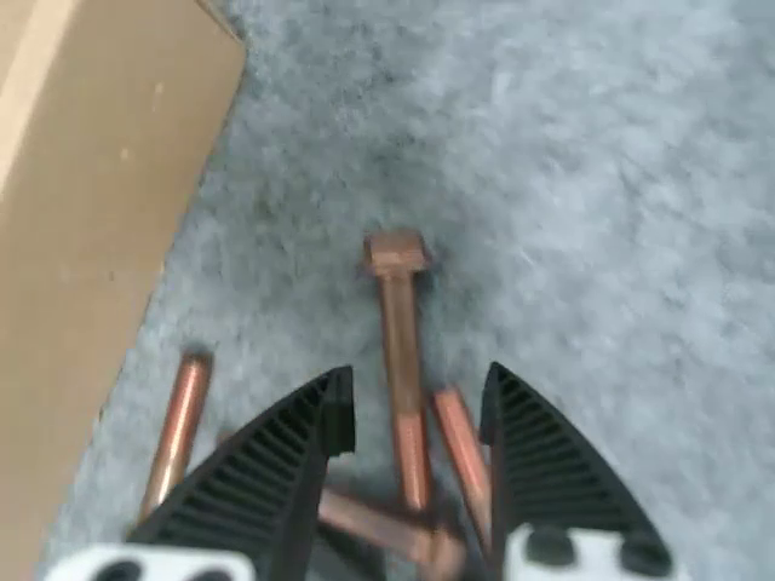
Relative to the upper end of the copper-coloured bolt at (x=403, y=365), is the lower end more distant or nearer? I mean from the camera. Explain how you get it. Ends: lower (x=418, y=510); upper (x=389, y=231)
Axis, upper to lower (right, down, forward): (0.10, 0.99, 0.10)
Result: more distant
